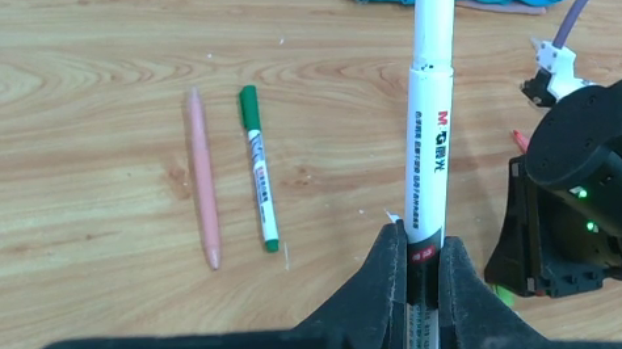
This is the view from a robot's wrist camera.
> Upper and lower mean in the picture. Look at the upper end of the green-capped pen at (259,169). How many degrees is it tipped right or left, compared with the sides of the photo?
left by 9°
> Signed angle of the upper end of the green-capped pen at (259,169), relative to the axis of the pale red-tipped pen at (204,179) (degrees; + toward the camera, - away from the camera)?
-4
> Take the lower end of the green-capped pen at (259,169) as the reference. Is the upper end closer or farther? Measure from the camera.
farther
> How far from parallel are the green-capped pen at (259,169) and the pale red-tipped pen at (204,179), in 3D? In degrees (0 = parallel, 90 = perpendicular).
4°
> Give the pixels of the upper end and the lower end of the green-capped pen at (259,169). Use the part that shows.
(246,86) and (273,251)
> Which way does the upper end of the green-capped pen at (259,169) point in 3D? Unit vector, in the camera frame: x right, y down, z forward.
x=-0.18, y=-0.90, z=0.40
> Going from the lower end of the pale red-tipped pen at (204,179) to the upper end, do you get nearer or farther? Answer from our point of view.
farther
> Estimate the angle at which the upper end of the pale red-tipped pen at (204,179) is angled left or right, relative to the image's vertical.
left by 7°
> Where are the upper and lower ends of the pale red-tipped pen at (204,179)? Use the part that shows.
(193,88) and (215,269)
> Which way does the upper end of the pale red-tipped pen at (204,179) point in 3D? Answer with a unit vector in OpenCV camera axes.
x=-0.17, y=-0.92, z=0.34
